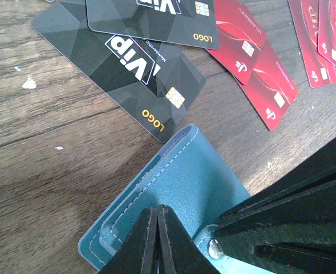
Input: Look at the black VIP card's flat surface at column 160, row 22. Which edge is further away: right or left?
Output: The right edge.
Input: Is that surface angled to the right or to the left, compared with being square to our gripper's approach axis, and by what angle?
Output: To the right by 30°.
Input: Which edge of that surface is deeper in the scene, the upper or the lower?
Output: The upper edge.
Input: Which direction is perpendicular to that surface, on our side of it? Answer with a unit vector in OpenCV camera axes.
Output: x=0.49, y=-0.11, z=-0.86
